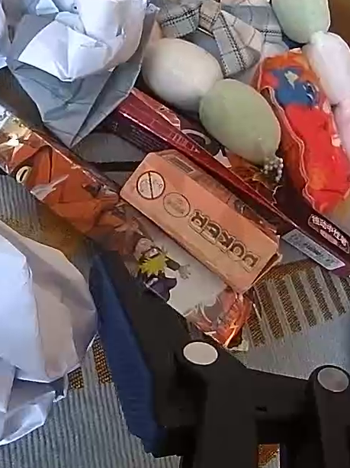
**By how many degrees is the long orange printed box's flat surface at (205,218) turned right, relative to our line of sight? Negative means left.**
6

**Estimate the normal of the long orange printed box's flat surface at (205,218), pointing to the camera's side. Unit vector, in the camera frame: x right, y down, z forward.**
(0.04, -0.10, -0.99)

